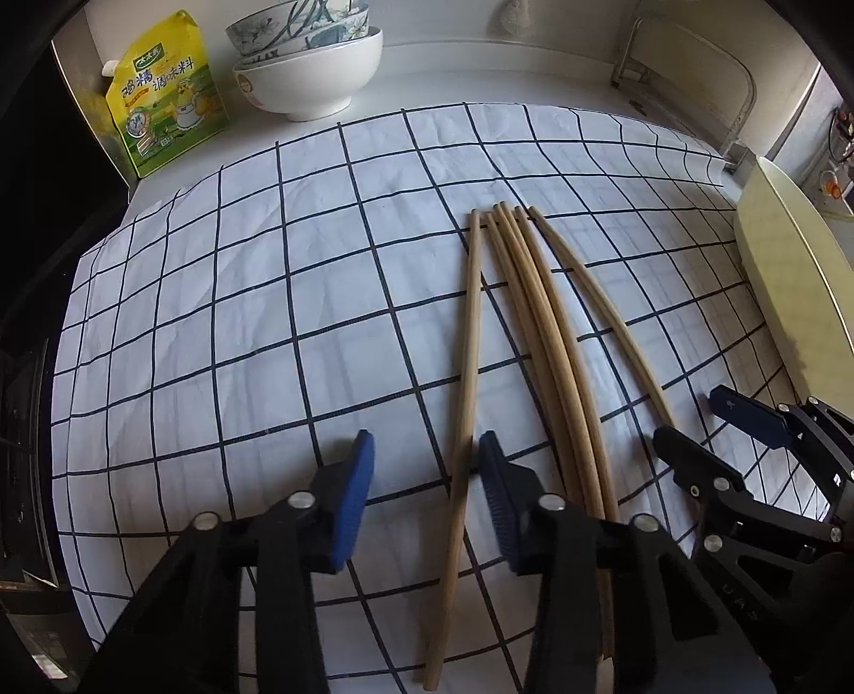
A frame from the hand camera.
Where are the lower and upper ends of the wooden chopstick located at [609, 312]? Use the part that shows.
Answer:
[673, 428] and [528, 208]
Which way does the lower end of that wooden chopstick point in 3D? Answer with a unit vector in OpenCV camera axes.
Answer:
[0.42, 0.84, -0.35]
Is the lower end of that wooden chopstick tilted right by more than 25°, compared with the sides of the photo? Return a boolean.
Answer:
True
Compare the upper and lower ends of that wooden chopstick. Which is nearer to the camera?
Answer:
Lower.
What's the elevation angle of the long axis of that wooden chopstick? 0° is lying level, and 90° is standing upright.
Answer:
1°.
